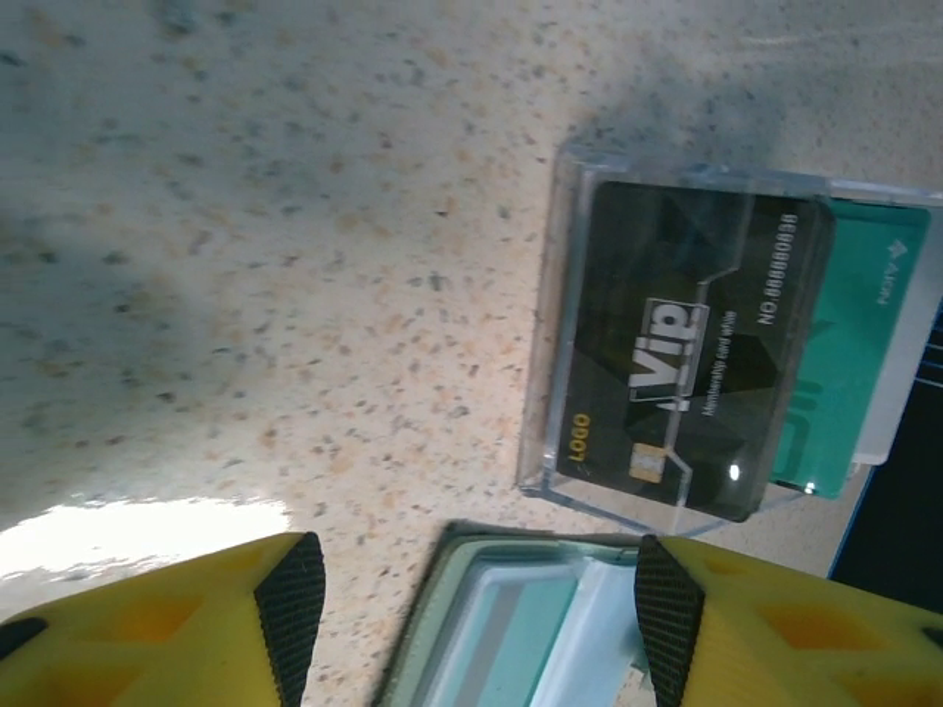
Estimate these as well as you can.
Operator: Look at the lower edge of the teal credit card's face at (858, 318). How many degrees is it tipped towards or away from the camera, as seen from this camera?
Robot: 15° away
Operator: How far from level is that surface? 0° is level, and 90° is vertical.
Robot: 62°
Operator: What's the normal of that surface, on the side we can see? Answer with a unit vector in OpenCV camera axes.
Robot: [-0.37, 0.30, -0.88]
